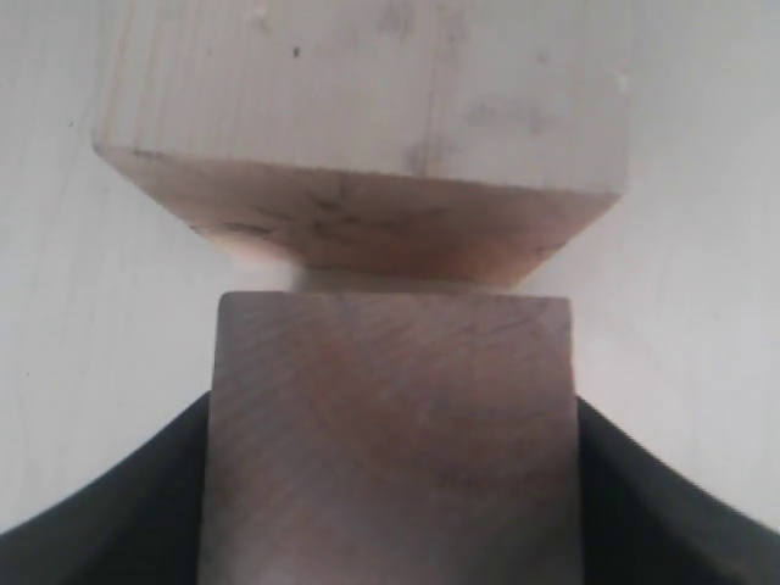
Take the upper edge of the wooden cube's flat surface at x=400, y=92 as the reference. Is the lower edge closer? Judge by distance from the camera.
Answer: Yes.
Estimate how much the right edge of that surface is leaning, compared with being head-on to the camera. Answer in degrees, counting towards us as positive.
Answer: -1
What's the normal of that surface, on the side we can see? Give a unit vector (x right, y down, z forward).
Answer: x=0.00, y=-0.11, z=-0.99
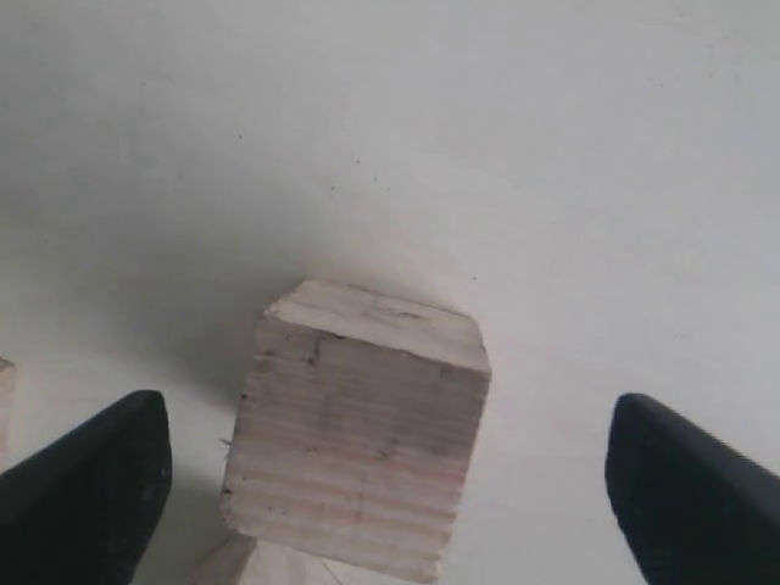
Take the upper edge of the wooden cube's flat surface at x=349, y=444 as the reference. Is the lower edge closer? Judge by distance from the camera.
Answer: No.
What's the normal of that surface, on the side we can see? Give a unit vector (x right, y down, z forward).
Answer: x=-0.08, y=0.18, z=-0.98
